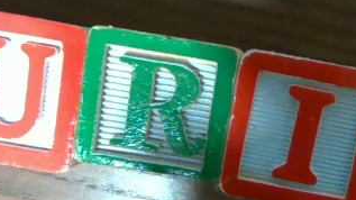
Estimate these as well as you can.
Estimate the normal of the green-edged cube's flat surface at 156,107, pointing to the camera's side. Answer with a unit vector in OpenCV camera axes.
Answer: [-0.21, 0.09, -0.97]
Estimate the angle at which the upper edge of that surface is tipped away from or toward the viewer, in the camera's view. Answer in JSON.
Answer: {"direction": "toward", "degrees": 7}
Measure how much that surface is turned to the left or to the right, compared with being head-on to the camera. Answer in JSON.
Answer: {"direction": "left", "degrees": 16}
